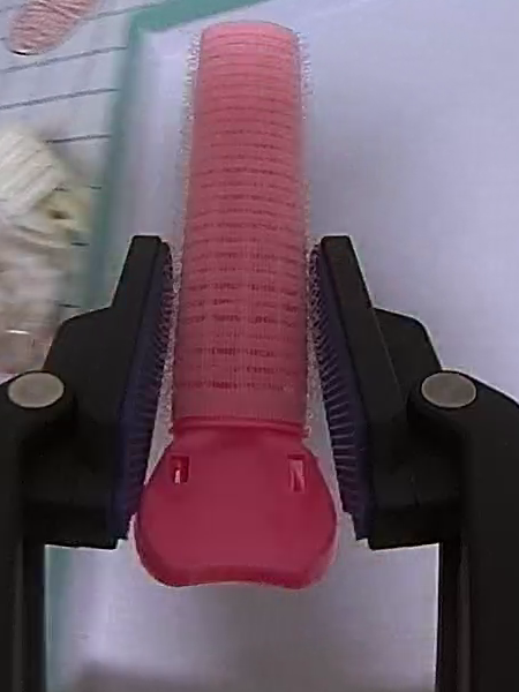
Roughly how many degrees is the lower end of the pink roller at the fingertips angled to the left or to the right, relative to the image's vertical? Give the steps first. Ends: lower (239, 587); upper (238, 23)
Result: 0°
